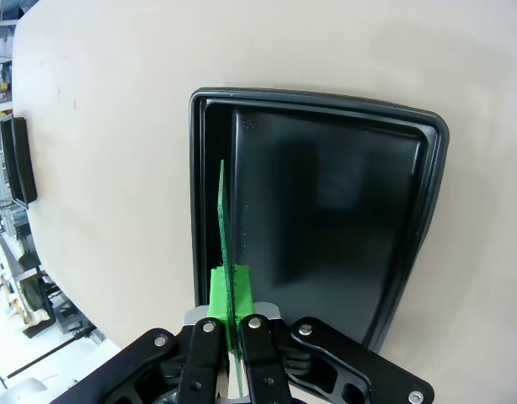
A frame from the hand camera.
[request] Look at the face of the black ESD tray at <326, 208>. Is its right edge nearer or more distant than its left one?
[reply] Nearer
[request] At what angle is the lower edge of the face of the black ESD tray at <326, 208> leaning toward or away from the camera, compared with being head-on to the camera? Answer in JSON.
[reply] {"direction": "away", "degrees": 18}
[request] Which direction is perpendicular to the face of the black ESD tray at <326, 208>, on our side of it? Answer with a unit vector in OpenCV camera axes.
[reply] x=-0.54, y=0.27, z=-0.80
